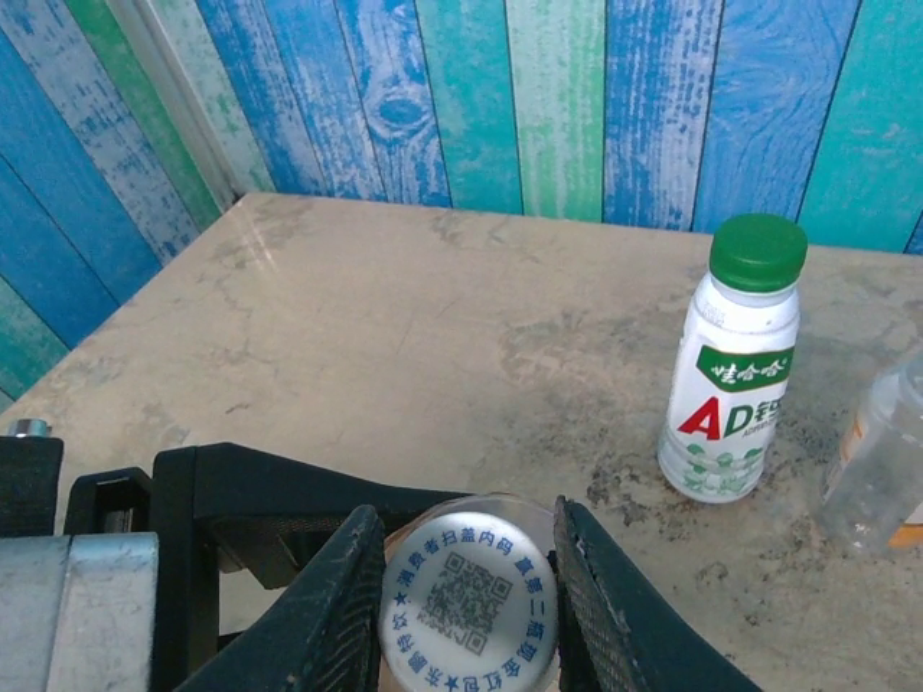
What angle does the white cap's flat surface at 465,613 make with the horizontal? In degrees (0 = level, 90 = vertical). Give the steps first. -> Normal (right, down, forward): [-0.06, -0.53, -0.84]
Up: [-0.17, -0.68, -0.71]
Result: 13 degrees
